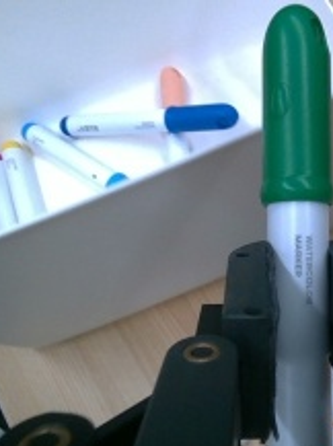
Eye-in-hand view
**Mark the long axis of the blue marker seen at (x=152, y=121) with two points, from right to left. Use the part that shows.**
(x=237, y=115) and (x=60, y=127)

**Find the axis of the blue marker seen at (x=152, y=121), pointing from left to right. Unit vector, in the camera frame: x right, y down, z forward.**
x=0.82, y=0.03, z=-0.57

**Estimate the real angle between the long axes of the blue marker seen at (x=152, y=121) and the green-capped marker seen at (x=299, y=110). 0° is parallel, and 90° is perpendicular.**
85°.

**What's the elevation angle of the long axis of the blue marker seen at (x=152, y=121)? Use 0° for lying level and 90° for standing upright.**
15°.

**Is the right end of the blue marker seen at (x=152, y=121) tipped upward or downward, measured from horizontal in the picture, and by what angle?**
4° up.

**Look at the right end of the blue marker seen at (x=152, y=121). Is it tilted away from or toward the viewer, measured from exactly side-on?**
Toward.

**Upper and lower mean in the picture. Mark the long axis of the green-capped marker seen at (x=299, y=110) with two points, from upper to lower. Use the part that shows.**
(x=297, y=6) and (x=300, y=203)

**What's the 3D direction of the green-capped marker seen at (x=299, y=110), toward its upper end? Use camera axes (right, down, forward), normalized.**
x=0.02, y=-0.99, z=0.12

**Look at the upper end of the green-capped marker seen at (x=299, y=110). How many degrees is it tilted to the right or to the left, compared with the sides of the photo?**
1° left.

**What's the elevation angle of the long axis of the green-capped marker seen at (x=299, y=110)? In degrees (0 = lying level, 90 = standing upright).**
16°.

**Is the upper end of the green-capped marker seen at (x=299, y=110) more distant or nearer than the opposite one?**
More distant.

